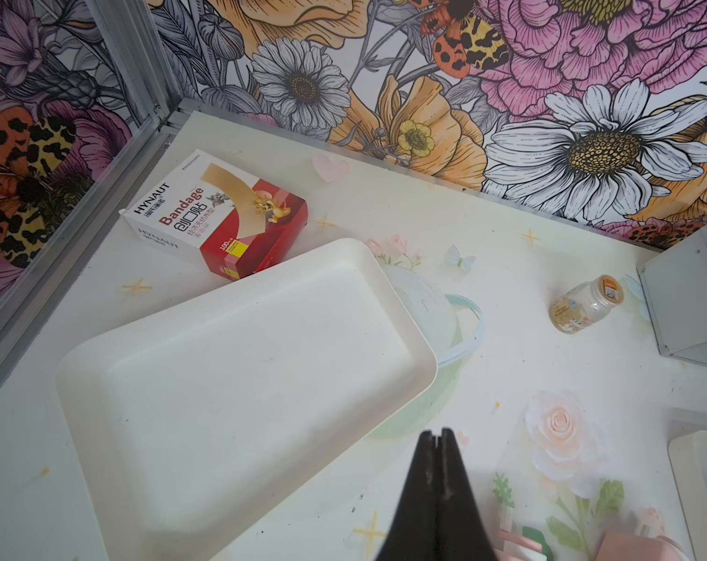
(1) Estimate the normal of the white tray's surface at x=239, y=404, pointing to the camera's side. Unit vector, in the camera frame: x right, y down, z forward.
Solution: x=0.09, y=-0.46, z=-0.88
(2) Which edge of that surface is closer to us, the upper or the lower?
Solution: the lower edge
